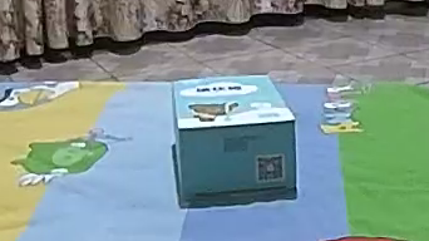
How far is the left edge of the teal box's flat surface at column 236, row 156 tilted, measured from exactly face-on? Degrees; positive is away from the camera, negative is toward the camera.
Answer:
-6
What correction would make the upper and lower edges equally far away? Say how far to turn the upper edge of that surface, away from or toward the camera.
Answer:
turn it 19 degrees away from the camera
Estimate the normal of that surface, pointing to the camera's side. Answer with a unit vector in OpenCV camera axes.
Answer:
(0.07, 0.27, -0.96)
